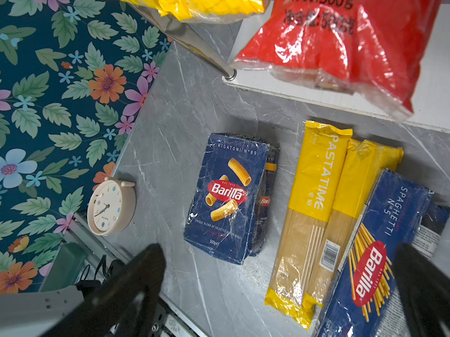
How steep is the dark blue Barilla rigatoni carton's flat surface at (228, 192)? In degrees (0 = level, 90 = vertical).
3 degrees
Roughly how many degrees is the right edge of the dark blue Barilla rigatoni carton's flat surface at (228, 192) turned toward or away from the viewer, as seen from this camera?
31 degrees toward
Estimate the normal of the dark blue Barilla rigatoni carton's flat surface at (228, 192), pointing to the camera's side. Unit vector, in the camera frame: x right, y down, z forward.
x=-0.53, y=-0.08, z=-0.85
